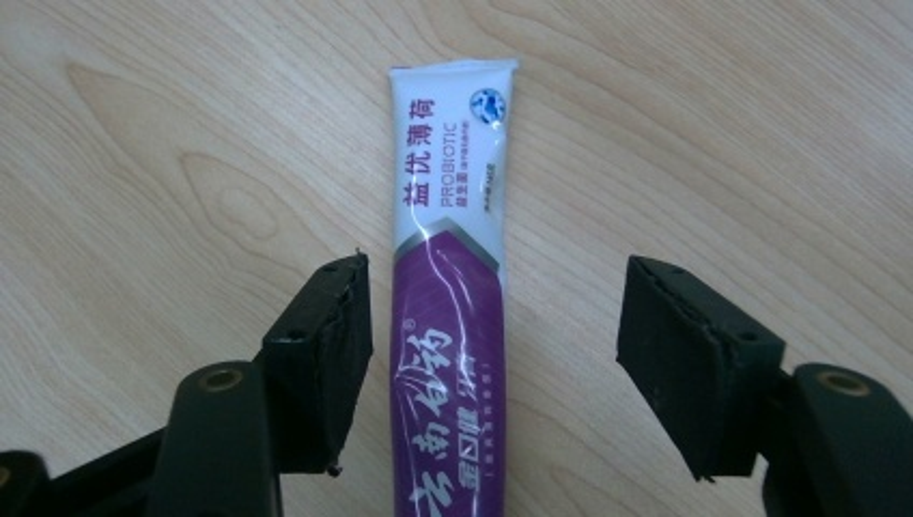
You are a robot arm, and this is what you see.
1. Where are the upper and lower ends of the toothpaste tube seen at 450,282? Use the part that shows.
452,60 and 449,516
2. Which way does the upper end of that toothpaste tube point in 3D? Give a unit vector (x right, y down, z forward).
(0.01, -0.98, 0.20)
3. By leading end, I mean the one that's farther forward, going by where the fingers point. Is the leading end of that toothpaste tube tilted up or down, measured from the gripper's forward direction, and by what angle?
60 degrees up
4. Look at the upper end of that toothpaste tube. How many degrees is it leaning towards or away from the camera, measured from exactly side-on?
11 degrees away from the camera
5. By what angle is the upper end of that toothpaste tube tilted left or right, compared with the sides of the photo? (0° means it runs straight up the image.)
0 degrees
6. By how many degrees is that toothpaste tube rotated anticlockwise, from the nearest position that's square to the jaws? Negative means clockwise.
0
